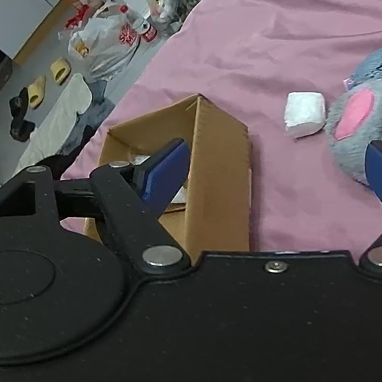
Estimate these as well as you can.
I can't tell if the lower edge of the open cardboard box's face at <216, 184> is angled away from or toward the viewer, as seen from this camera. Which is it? Toward
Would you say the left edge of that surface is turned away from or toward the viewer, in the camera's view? Toward
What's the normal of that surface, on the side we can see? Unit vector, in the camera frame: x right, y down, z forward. [0.66, -0.23, -0.72]
